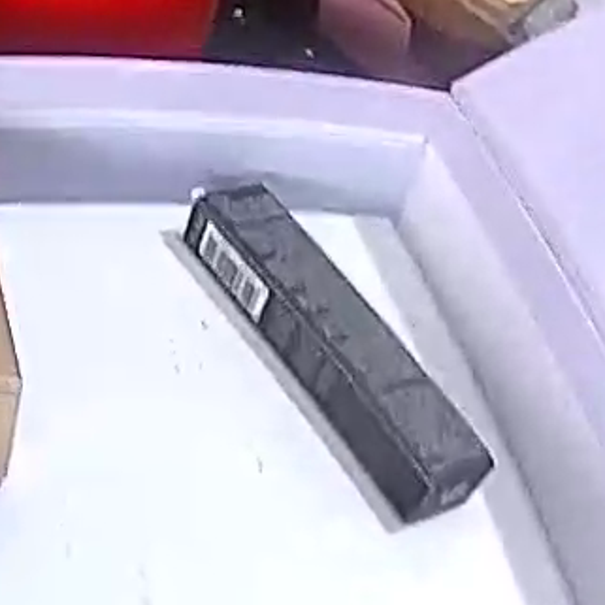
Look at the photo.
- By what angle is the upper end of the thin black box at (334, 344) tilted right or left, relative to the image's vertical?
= 38° left.
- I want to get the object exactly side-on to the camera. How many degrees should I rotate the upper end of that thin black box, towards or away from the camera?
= Turn it 26° towards the camera.
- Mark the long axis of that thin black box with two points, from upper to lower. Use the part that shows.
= (204, 189) and (455, 506)
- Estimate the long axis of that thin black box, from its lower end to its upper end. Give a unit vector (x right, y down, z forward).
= x=-0.55, y=-0.69, z=0.47
